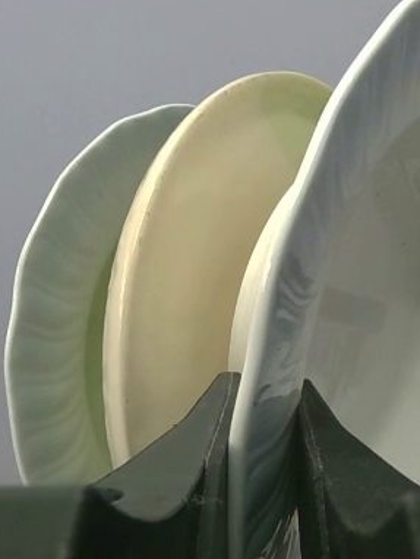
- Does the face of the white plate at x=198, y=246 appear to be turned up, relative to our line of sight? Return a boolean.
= True
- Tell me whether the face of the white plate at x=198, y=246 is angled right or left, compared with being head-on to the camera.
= Right
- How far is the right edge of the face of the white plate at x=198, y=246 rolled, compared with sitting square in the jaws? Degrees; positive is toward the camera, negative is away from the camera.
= -57
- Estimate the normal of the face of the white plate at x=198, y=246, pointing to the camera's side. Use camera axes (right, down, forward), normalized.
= [0.77, -0.10, -0.62]
